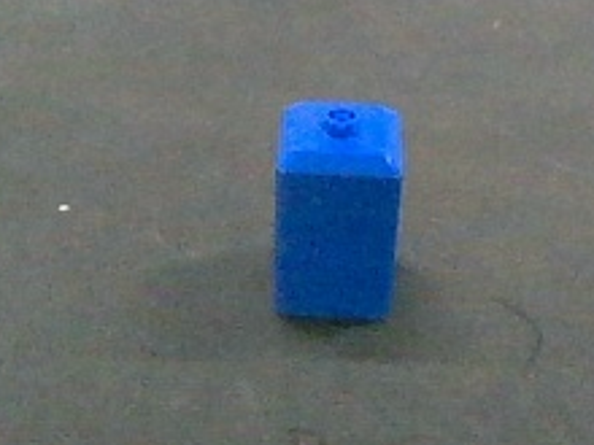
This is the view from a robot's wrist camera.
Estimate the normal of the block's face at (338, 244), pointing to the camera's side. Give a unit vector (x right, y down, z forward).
[-0.04, 0.60, -0.80]
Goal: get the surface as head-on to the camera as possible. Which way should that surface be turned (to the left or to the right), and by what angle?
turn it 1 degree right
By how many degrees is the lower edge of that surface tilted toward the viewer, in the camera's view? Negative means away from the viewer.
-38
